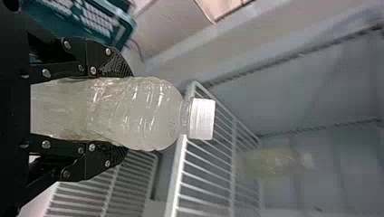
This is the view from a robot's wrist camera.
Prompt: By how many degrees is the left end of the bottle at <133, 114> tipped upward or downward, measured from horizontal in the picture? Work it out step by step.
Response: Ends: left <29, 104>; right <213, 121>
Result: 5 degrees upward

